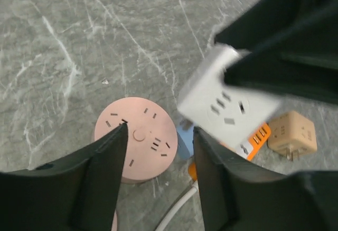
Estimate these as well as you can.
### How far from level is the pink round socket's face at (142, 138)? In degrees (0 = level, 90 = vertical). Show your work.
Normal (right, down, forward): (0.42, -0.39, -0.82)
Up: (0.42, -0.39, -0.82)
Result: 0 degrees

